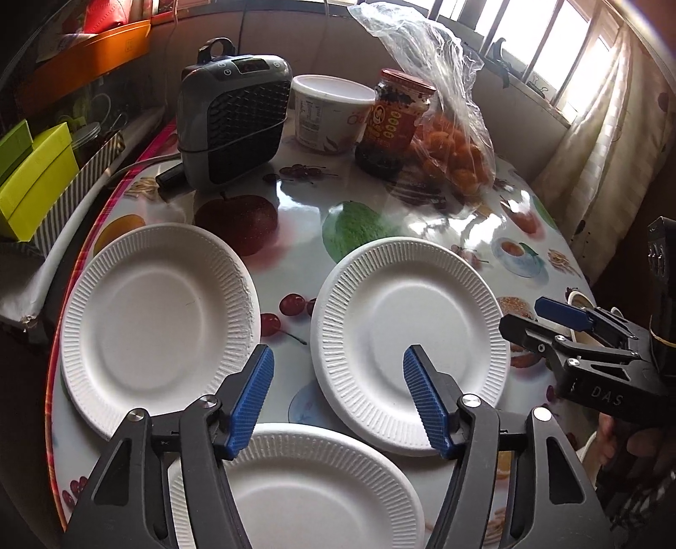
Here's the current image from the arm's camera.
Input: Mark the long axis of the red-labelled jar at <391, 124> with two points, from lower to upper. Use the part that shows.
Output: <373, 175> and <409, 74>
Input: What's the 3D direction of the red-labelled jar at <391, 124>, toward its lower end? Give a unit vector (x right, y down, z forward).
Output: [-0.20, 0.56, 0.80]
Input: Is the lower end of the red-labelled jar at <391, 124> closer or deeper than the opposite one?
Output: deeper
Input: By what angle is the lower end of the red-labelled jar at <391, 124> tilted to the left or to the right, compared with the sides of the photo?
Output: left by 20°
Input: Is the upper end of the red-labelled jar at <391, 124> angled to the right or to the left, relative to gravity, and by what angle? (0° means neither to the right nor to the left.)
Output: left by 1°
